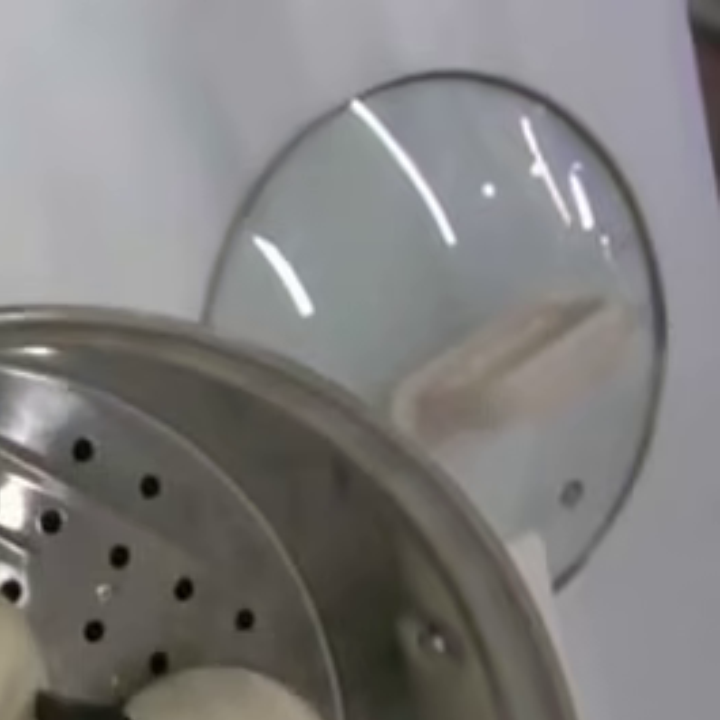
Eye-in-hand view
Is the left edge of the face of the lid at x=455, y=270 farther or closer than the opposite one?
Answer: closer
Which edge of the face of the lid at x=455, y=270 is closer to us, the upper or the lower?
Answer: lower
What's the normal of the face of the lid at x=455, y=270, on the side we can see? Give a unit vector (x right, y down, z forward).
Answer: (0.67, -0.08, -0.74)
